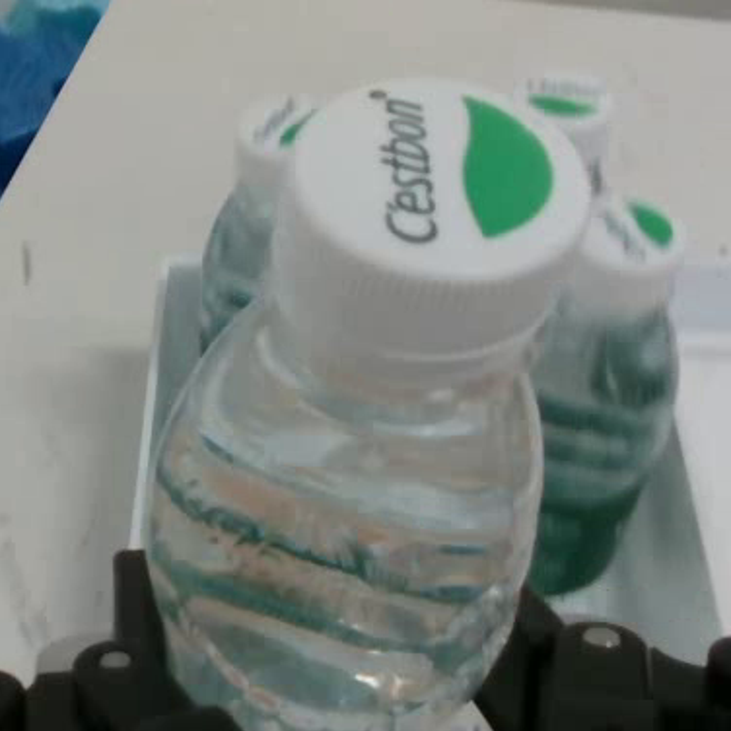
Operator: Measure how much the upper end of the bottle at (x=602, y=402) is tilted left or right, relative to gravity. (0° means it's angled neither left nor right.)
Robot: Left by 10 deg
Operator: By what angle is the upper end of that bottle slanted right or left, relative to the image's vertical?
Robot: Right by 8 deg
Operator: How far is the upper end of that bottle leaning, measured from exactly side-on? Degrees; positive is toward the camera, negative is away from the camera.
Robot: 39
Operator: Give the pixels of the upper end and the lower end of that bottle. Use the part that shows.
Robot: (x=632, y=198) and (x=573, y=599)
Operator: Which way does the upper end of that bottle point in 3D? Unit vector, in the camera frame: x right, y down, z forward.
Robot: x=-0.02, y=-0.80, z=-0.60
